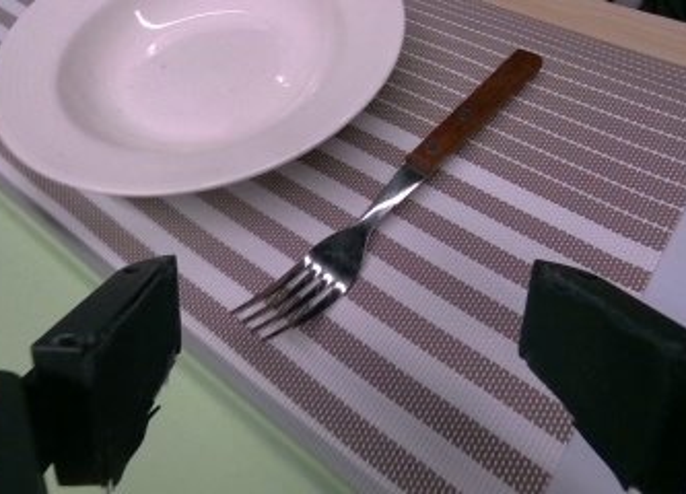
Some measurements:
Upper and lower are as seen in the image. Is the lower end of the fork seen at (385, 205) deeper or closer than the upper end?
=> closer
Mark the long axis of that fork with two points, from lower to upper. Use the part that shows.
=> (259, 339) and (530, 49)
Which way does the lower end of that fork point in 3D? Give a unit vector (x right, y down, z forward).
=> x=-0.66, y=0.70, z=-0.27
